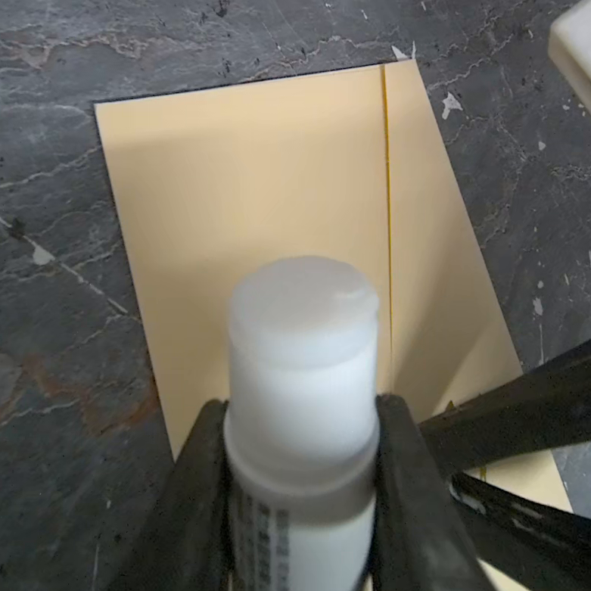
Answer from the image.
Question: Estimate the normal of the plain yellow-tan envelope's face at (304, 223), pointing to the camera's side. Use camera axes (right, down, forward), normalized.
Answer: [0.41, -0.07, -0.91]

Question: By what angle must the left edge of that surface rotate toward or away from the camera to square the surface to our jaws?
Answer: Turn it away from the camera by 25°.

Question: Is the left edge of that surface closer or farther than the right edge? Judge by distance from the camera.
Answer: Closer.

